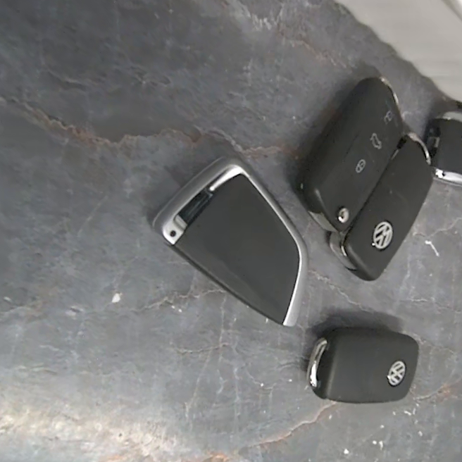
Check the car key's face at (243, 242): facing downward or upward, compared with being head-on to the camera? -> down
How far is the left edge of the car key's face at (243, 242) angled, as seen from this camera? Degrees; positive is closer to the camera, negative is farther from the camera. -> 32
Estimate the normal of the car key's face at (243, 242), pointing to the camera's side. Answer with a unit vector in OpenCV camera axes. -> x=0.50, y=0.18, z=-0.85
